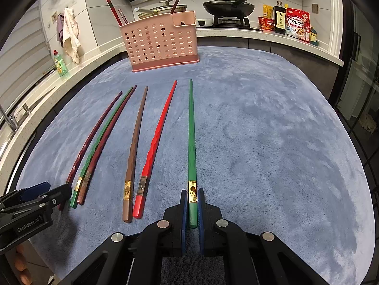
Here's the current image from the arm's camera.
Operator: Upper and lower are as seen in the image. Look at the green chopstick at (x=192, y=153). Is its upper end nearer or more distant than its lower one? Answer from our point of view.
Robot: More distant
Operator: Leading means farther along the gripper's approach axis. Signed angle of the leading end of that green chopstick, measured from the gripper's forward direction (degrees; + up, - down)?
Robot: 38
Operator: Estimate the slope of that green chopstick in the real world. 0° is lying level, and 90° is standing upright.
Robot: 1 degree
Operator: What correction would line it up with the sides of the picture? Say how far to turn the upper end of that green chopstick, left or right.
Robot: Turn it right by 1 degree
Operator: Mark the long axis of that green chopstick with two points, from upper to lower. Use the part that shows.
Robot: (x=191, y=79) and (x=193, y=228)
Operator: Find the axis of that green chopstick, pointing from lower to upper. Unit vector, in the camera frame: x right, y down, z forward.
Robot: [0.00, -0.73, 0.68]
